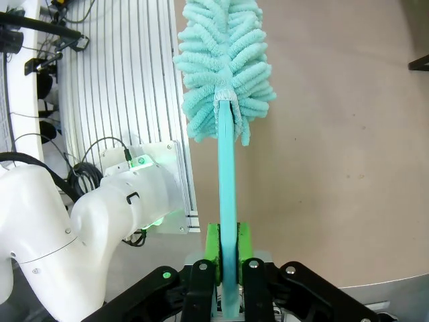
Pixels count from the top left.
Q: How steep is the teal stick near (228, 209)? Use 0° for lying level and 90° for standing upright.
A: 17 degrees
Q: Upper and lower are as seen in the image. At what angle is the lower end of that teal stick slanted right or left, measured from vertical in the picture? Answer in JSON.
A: {"direction": "right", "degrees": 2}
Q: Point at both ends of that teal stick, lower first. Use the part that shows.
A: (230, 317) and (223, 100)
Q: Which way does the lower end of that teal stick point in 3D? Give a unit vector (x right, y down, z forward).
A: [0.03, 0.99, -0.14]
